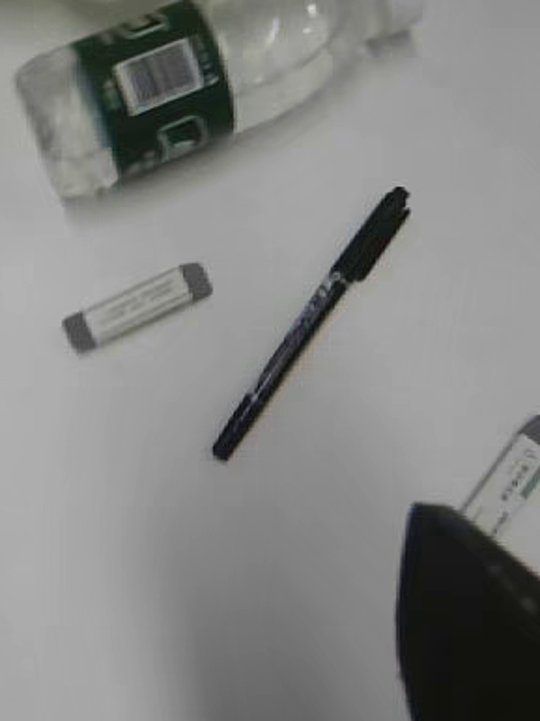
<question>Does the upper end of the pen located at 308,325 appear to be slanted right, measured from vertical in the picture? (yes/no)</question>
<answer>Yes</answer>
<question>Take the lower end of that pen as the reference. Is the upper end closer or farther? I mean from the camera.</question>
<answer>Farther</answer>
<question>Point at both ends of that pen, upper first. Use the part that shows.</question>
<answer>405,190 and 215,455</answer>
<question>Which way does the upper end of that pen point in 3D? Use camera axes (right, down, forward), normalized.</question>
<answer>x=0.57, y=-0.80, z=0.17</answer>
